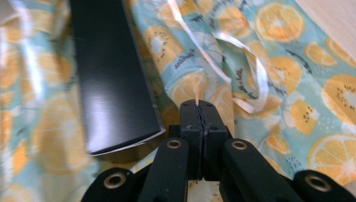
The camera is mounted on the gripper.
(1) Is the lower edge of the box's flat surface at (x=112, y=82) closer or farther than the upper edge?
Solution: Closer
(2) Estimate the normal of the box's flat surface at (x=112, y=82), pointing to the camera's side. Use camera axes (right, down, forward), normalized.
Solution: x=-0.03, y=-0.39, z=-0.92
